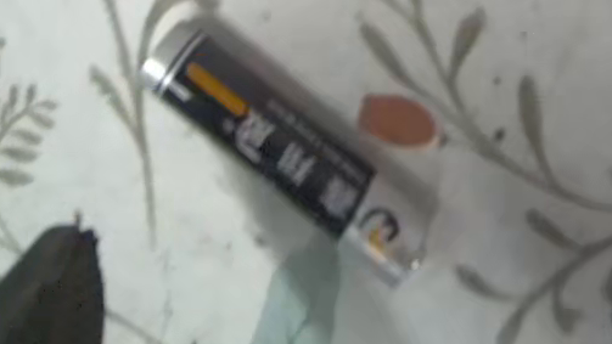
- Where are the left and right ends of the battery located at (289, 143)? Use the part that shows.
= (166, 32) and (421, 262)
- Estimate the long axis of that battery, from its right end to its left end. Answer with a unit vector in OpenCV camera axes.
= [-0.78, -0.61, -0.13]
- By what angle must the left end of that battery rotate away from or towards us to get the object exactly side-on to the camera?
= turn it away from us by 6°
